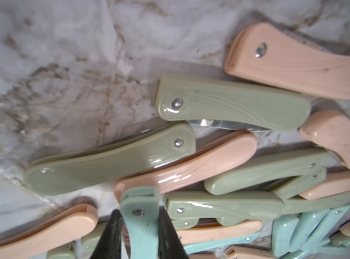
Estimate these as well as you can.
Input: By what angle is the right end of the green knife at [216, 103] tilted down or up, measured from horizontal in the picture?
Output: down by 8 degrees
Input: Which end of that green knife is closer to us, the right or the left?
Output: left
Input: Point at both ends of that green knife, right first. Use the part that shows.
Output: [308, 116] and [154, 94]
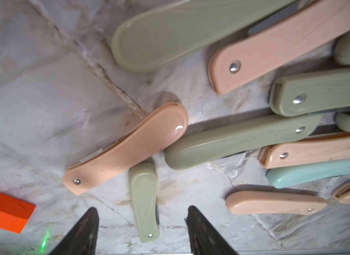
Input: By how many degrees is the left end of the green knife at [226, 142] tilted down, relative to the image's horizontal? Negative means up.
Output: 14
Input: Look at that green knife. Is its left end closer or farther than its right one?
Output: closer
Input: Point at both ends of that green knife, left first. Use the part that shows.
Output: [165, 158] and [323, 117]
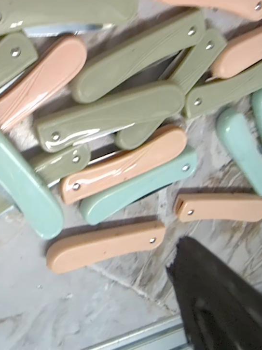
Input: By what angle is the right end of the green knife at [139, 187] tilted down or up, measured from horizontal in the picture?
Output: up by 26 degrees
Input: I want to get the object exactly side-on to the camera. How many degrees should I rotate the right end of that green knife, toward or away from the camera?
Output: turn it toward the camera by 25 degrees
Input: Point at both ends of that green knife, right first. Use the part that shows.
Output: [199, 157] and [82, 215]
